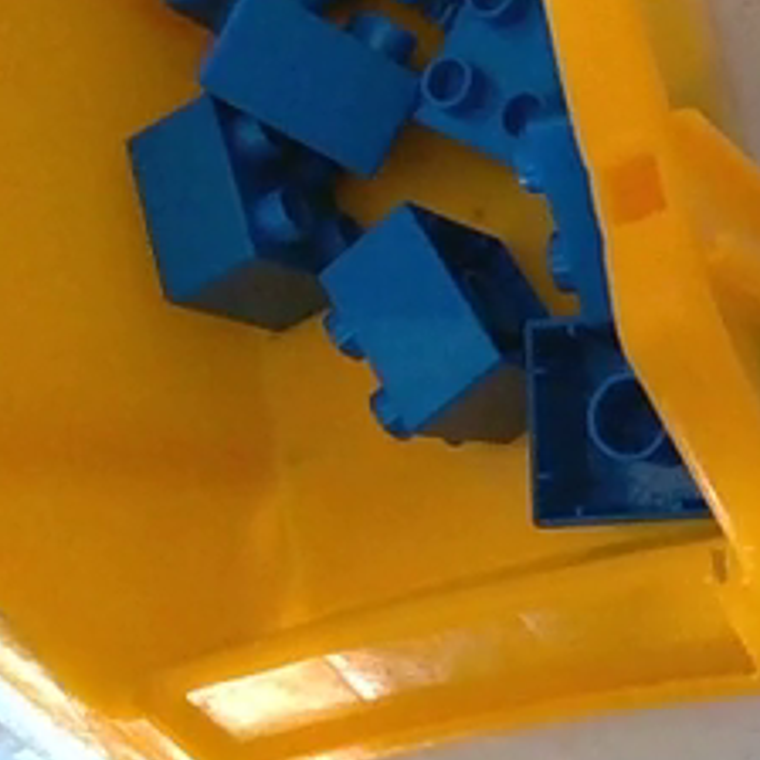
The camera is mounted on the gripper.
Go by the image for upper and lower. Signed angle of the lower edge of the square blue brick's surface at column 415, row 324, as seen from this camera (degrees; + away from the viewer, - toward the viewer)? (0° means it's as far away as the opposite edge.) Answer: -9
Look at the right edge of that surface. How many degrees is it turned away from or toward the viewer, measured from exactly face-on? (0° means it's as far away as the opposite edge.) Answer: 33° toward
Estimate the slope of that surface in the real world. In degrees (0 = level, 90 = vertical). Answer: 1°
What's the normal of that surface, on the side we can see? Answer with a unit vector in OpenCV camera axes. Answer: (-0.56, -0.09, -0.82)
